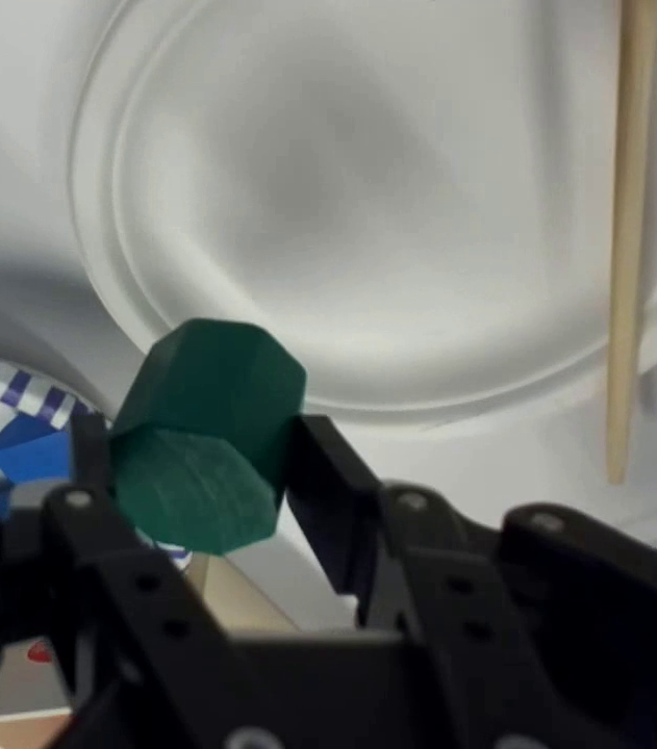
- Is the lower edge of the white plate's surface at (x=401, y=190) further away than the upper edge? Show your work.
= Normal (right, down, forward): (0.00, 0.65, -0.76)
Result: Yes
